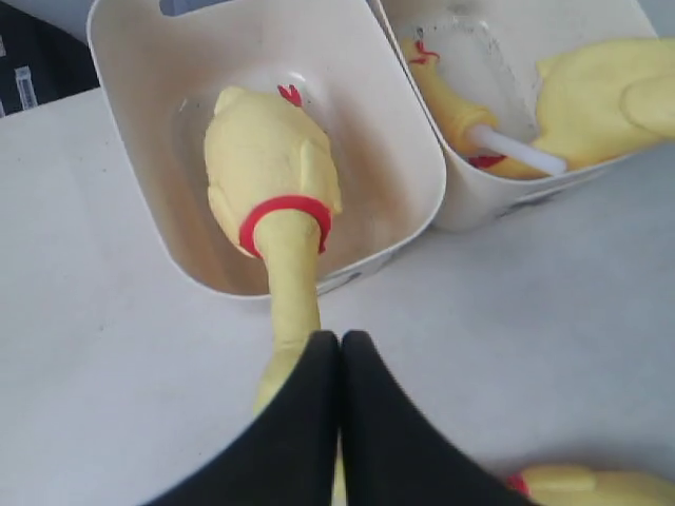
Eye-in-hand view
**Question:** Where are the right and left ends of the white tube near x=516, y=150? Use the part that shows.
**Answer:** x=565, y=170 and x=470, y=130

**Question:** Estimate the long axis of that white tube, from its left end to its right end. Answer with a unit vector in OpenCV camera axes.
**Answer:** (0.25, 0.42, -0.87)

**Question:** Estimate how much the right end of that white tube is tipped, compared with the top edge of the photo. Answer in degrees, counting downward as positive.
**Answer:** 23

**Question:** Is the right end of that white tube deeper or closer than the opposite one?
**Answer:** closer

